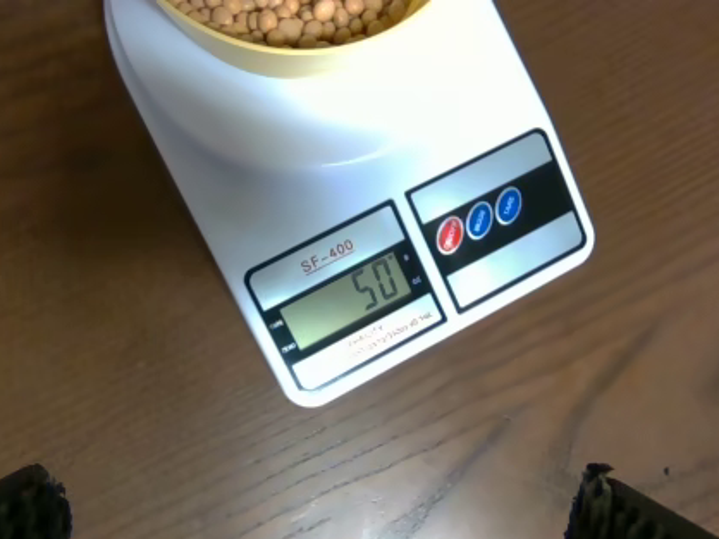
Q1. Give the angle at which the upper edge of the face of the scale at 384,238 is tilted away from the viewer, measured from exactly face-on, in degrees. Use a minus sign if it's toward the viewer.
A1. 4

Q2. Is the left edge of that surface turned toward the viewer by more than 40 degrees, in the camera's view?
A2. no

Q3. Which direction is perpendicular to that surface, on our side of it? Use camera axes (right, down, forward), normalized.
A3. (0.24, -0.02, -0.97)

